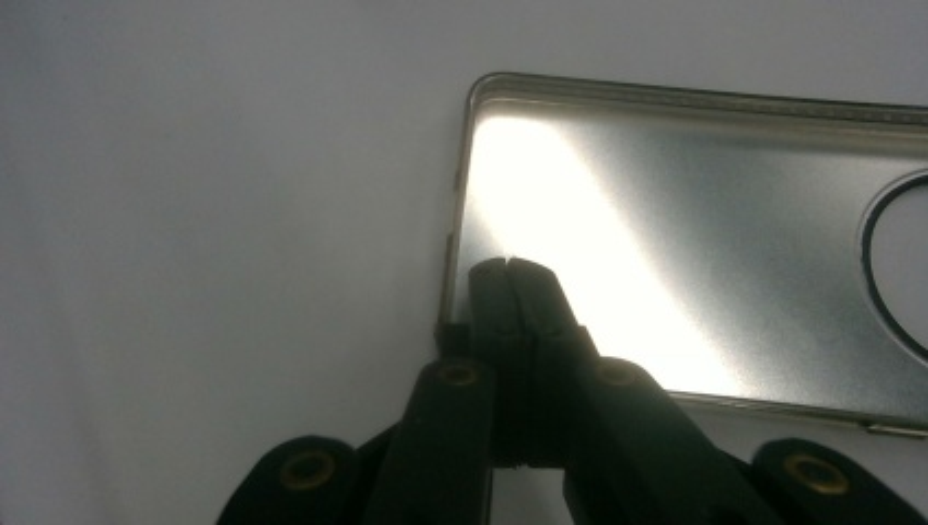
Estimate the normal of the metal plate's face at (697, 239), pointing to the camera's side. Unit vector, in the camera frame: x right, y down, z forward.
x=-0.02, y=-0.25, z=-0.97

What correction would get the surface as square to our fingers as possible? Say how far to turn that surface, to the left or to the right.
Turn it 2° right.

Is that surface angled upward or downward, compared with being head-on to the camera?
Up.

